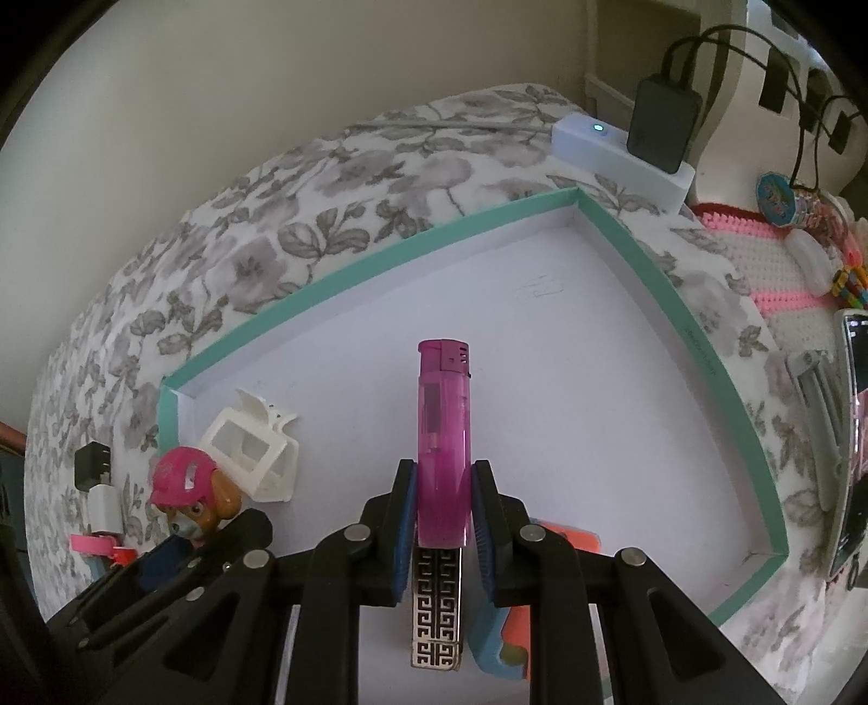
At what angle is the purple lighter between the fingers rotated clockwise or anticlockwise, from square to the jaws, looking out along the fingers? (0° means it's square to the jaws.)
1 deg anticlockwise
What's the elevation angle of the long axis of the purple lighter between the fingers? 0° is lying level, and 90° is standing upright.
4 deg
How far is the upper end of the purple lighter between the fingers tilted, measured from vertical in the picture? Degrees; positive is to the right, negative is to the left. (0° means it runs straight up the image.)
-1
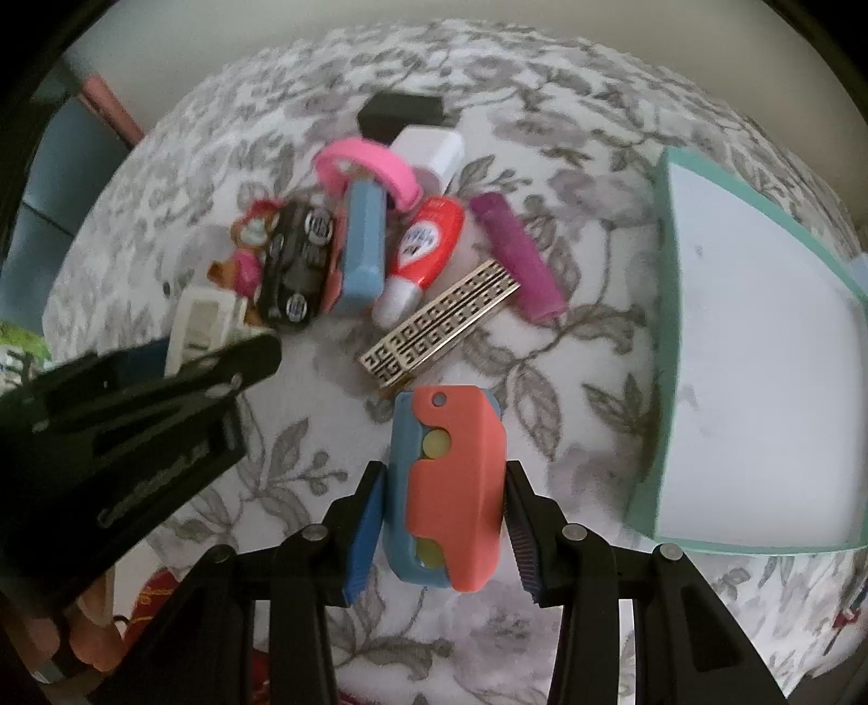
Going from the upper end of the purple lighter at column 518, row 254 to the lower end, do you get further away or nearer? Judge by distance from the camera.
nearer
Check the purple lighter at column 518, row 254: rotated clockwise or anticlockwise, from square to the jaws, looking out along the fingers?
anticlockwise
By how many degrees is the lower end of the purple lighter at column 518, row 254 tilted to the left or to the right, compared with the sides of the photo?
28 deg to the right
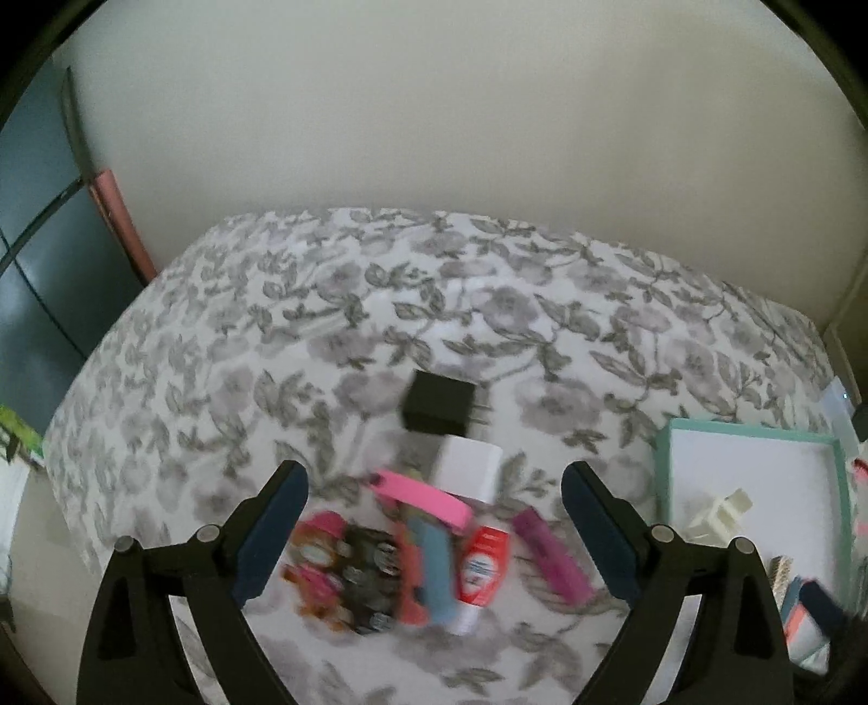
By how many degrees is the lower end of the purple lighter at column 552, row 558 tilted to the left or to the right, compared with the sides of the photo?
34 deg to the right
